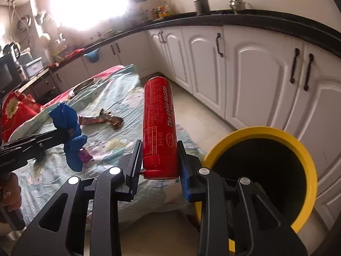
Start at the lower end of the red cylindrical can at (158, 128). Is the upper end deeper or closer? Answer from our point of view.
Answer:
deeper
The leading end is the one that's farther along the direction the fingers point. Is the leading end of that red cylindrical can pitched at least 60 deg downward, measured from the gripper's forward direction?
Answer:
nope
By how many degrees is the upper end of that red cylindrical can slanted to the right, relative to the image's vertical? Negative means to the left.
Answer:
-2
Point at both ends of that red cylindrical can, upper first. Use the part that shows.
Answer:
(157, 76) and (160, 179)
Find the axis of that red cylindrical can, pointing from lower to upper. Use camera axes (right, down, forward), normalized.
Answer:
[-0.07, -0.91, 0.40]
